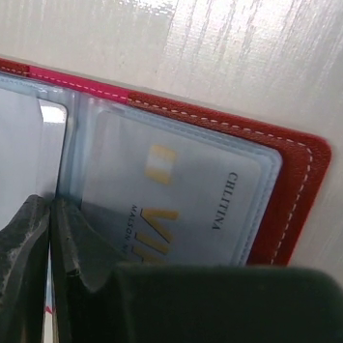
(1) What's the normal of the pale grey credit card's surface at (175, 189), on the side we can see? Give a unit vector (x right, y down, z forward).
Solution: x=-0.28, y=0.21, z=-0.94
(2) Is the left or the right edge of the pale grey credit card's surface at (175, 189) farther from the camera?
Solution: the left edge
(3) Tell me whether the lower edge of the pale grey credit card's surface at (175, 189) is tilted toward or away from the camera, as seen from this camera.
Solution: away from the camera
